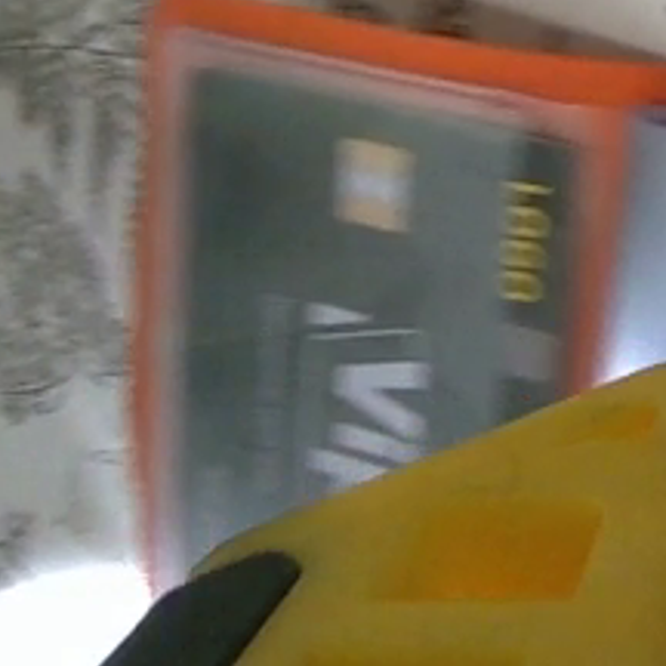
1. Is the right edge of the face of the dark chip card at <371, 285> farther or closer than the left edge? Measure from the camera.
closer
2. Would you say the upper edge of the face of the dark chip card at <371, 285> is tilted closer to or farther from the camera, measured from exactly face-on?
closer to the camera
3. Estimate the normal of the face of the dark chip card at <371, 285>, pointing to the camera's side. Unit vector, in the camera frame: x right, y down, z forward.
[-0.58, 0.38, -0.72]
